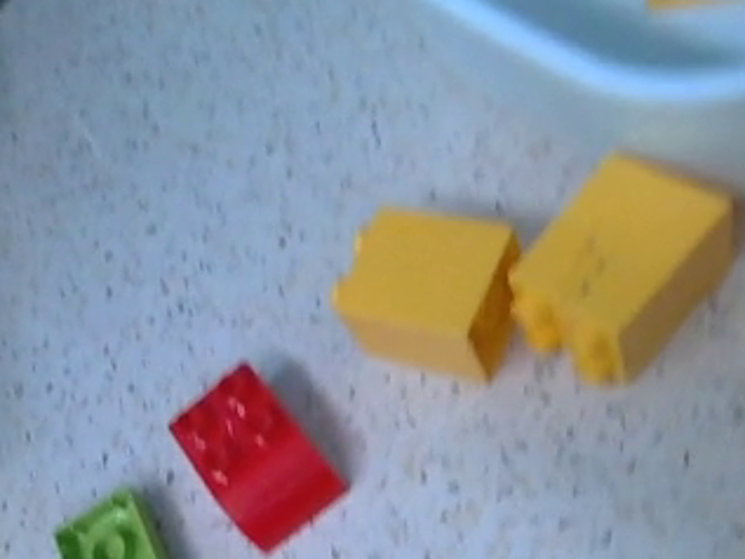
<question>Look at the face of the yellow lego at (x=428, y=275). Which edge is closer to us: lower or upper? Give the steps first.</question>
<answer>Normal (right, down, forward): (-0.31, -0.47, -0.83)
Result: lower</answer>
